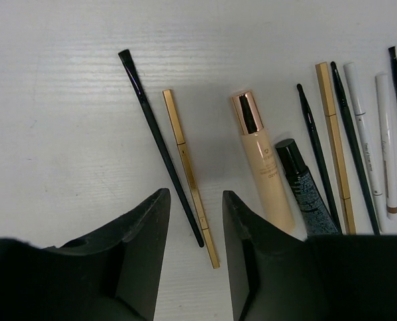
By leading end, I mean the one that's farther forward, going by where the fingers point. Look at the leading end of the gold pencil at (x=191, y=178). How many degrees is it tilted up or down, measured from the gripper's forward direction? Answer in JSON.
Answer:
{"direction": "up", "degrees": 56}
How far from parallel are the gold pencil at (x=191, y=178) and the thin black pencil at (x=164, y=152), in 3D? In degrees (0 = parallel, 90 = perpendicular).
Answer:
5 deg.
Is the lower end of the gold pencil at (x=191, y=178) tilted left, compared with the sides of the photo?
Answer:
No.
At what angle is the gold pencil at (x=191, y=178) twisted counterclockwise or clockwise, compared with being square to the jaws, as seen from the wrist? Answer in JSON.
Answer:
{"direction": "counterclockwise", "degrees": 17}
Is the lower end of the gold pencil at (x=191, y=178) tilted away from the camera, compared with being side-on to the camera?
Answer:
Yes.
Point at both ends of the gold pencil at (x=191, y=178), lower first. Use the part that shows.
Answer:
(x=216, y=268) and (x=166, y=90)
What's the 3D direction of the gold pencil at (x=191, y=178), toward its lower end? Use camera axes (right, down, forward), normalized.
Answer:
x=0.25, y=0.94, z=0.25
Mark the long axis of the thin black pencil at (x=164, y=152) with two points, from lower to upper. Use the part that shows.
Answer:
(x=202, y=246) and (x=122, y=50)
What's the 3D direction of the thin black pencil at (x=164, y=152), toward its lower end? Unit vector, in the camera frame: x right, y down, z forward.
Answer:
x=0.34, y=0.91, z=0.25
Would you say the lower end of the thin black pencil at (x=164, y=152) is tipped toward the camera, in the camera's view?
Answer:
No.
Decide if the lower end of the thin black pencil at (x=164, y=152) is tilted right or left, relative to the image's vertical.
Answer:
Right.
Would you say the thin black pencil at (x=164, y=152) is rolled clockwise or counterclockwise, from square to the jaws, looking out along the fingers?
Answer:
Counterclockwise.
